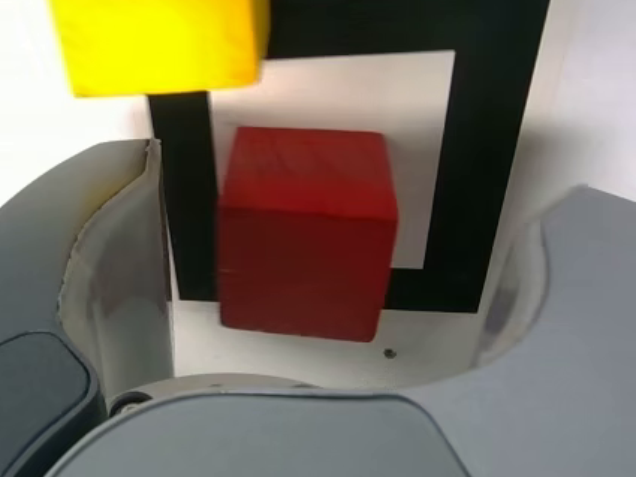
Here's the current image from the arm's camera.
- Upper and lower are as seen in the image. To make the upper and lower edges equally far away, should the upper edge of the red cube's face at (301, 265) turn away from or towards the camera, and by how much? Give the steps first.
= Normal (right, down, forward): (0.00, 0.58, -0.82)
Result: turn it away from the camera by 38°
